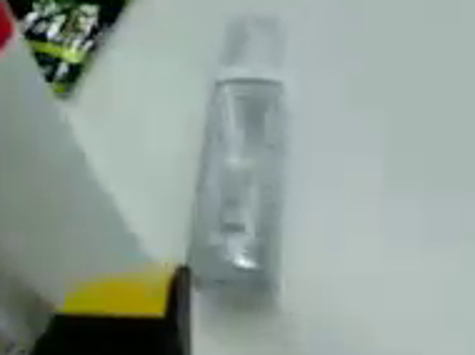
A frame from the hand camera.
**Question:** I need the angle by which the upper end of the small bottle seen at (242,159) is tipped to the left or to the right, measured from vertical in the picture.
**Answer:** Right by 5°.

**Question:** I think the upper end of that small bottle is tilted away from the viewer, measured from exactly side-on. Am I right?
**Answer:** Yes.

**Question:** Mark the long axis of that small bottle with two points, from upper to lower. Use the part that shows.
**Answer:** (256,16) and (232,300)

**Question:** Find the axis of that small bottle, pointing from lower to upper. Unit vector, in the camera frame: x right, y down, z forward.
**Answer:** [0.08, -0.85, 0.52]

